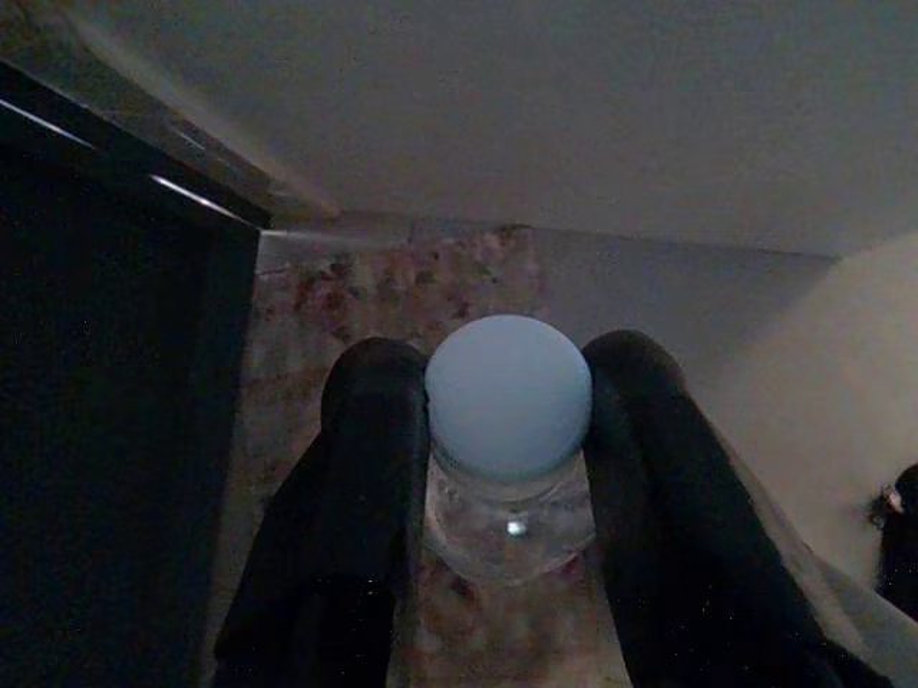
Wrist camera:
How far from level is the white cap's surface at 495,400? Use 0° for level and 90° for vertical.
41 deg

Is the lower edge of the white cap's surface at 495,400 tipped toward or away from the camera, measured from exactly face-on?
away

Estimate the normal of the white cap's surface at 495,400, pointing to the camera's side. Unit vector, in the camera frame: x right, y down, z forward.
x=0.03, y=0.57, z=-0.82

